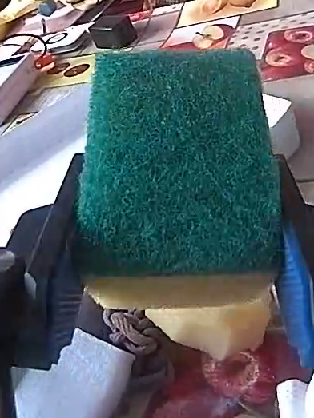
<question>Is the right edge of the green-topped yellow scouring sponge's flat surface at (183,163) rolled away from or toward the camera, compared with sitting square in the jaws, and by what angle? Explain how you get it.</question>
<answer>Normal (right, down, forward): x=-0.05, y=-0.37, z=-0.93
Line between the fingertips: x=1.00, y=0.01, z=-0.04
Result: Toward by 1 degree</answer>
